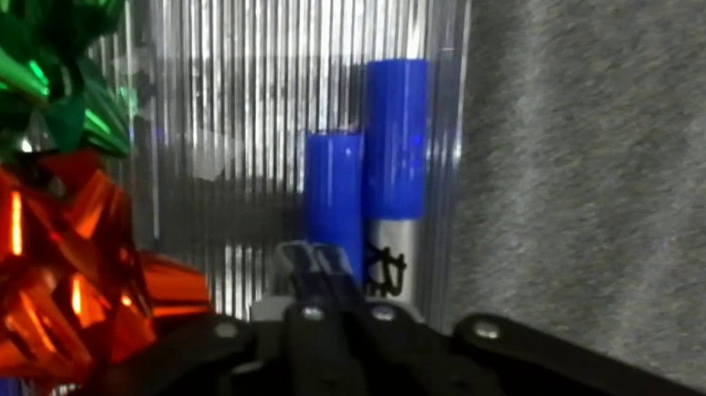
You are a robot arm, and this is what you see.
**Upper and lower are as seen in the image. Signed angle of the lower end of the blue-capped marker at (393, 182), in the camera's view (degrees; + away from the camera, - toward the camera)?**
5

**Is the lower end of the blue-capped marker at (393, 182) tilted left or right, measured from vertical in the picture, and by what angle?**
1 degree left

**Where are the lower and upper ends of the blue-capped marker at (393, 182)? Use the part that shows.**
(391, 302) and (394, 59)

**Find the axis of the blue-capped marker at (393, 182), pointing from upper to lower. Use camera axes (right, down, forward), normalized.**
[0.00, 0.99, 0.11]

